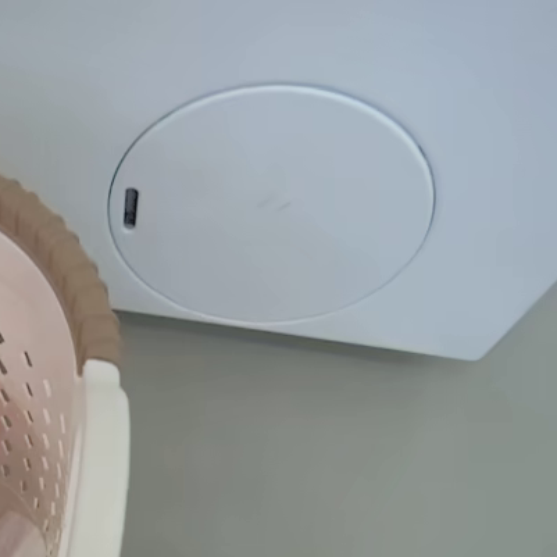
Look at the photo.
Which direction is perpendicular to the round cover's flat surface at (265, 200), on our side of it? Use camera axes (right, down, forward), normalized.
[-0.04, 0.81, -0.59]
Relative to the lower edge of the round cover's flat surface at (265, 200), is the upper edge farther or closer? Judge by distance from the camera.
closer
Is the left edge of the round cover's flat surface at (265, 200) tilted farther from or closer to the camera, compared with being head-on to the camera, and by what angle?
4° farther
